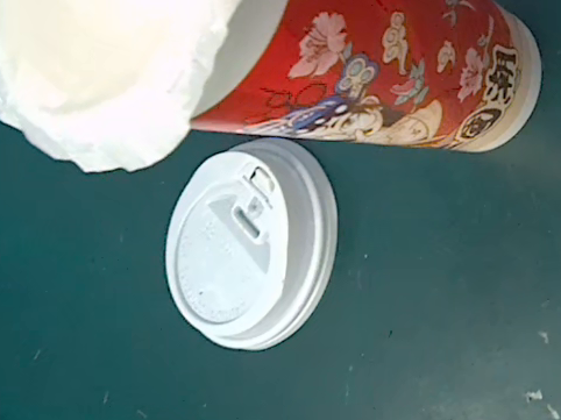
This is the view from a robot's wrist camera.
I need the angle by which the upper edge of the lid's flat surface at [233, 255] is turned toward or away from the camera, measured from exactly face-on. 0 deg
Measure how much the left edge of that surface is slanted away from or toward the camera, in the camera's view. 48 deg away from the camera
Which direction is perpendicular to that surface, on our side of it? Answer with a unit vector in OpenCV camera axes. [-0.71, -0.04, -0.70]
